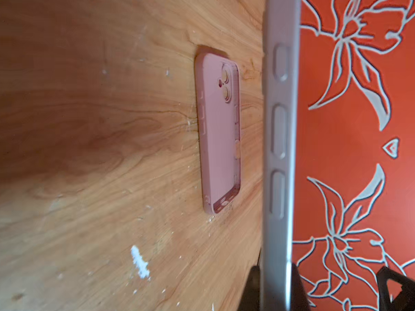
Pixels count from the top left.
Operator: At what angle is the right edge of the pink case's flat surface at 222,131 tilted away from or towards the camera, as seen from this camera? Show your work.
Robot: Normal (right, down, forward): [0.85, 0.07, -0.52]
Result: 62 degrees away.
